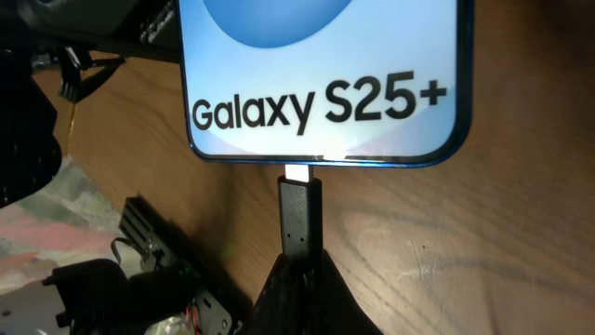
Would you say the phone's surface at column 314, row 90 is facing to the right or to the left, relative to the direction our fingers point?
to the left
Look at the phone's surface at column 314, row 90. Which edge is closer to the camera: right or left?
the right edge
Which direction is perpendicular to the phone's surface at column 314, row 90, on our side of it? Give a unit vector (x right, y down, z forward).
x=-0.50, y=0.22, z=-0.84
